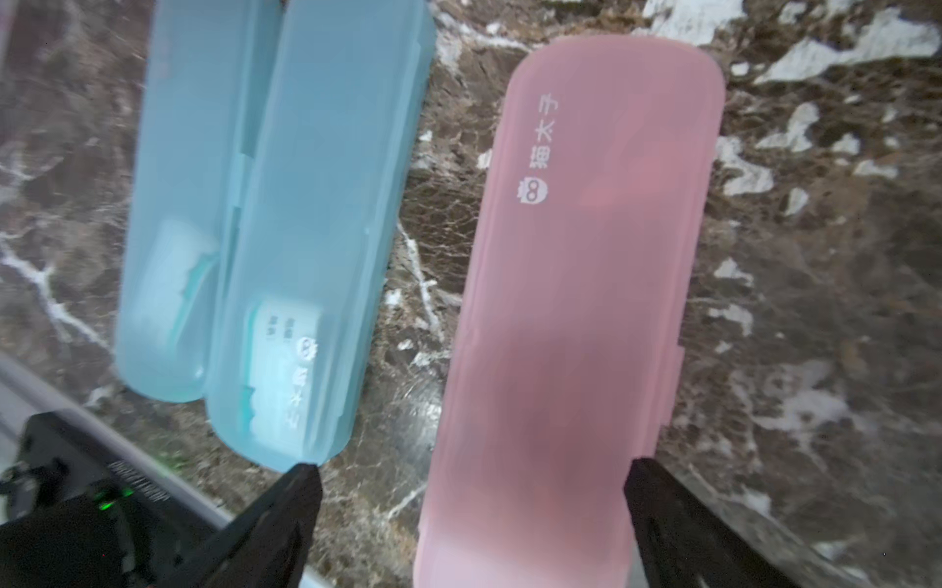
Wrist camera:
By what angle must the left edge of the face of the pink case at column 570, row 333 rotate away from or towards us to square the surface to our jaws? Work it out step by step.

Normal (right, down, forward): (-0.26, -0.05, -0.96)
Line between the fingertips: (1.00, 0.01, 0.01)
Result: turn it 15 degrees towards us

